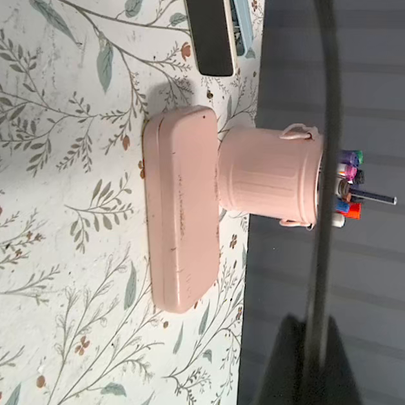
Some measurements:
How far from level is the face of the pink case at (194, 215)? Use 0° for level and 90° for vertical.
3 deg.
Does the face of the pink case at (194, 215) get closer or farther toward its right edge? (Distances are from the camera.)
Farther.
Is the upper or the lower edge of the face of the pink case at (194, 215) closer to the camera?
The upper edge.
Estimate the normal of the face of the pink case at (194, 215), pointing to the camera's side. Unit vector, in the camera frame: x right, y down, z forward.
[0.82, 0.18, -0.54]
